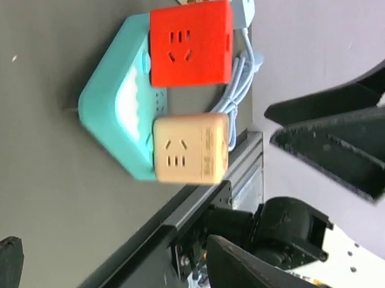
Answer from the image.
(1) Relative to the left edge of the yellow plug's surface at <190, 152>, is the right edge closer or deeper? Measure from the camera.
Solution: closer
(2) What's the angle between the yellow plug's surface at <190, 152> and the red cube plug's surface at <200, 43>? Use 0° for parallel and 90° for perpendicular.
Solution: 15°
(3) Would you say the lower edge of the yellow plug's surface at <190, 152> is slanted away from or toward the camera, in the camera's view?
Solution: away from the camera
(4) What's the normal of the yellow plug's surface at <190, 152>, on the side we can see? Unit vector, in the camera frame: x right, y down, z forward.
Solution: x=-0.18, y=0.15, z=-0.97
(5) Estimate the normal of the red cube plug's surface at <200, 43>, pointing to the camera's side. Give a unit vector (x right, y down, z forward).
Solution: x=0.03, y=0.00, z=-1.00
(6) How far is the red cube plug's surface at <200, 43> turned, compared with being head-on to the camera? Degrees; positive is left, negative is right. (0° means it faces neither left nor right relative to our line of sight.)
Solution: -2
